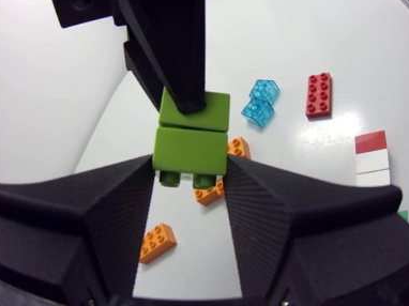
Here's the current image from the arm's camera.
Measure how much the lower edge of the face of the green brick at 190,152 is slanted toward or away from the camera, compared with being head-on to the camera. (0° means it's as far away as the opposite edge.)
toward by 6°

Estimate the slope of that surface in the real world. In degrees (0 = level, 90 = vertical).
50°

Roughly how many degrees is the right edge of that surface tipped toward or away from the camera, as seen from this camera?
away by 2°

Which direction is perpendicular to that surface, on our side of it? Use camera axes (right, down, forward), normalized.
(0.10, -0.11, -0.99)

